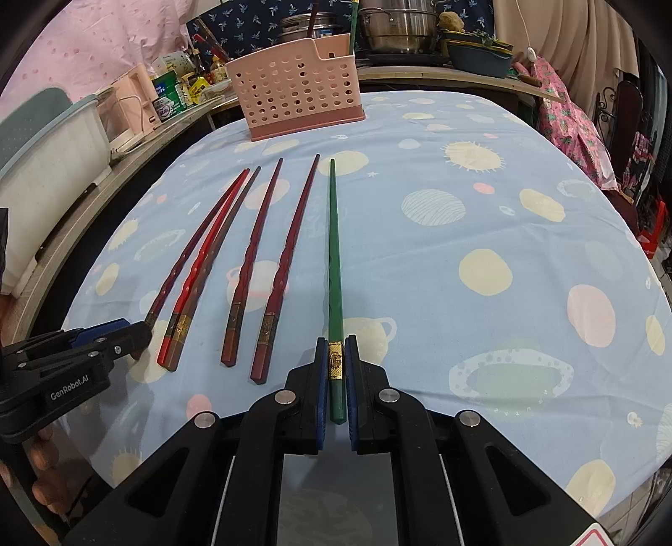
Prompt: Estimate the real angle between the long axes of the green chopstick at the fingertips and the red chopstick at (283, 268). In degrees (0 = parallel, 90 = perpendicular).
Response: 7 degrees.

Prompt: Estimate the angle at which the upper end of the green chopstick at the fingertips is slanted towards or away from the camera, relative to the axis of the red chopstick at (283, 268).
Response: 3 degrees away.

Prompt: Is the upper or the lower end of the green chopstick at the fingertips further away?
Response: Upper.

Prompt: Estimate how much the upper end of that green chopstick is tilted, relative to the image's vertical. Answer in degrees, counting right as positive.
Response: -1

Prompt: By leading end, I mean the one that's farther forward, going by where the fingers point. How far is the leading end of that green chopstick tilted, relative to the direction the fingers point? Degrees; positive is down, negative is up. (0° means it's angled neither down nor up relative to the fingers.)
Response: -35

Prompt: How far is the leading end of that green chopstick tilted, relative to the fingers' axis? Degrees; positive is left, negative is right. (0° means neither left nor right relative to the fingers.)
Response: 2

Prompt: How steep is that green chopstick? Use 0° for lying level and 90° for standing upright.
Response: 3 degrees.

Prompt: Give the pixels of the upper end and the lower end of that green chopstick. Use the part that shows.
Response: (332, 158) and (337, 424)

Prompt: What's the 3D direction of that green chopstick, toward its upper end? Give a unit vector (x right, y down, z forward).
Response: [-0.02, -0.74, 0.68]

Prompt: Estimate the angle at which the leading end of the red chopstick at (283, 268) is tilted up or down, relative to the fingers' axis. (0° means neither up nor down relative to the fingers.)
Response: 38 degrees up.

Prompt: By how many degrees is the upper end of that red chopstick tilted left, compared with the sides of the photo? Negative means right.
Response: -15

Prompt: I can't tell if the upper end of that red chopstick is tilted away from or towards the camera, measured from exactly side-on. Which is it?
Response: Away.

